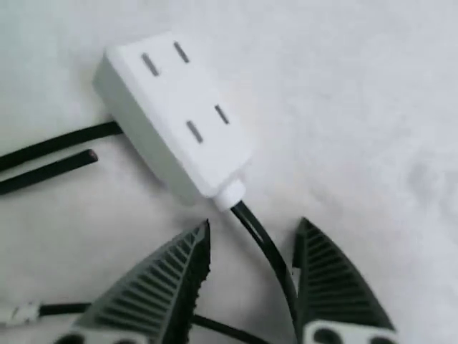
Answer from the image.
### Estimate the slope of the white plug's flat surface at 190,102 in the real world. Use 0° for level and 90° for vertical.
43°

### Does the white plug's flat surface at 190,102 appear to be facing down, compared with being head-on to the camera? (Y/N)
N

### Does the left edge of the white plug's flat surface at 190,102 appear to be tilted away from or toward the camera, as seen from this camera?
toward

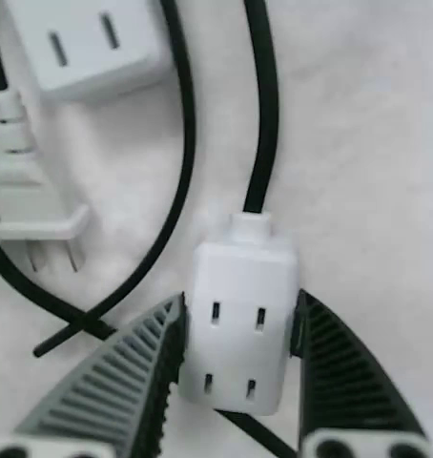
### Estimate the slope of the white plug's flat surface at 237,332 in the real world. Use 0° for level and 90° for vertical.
13°

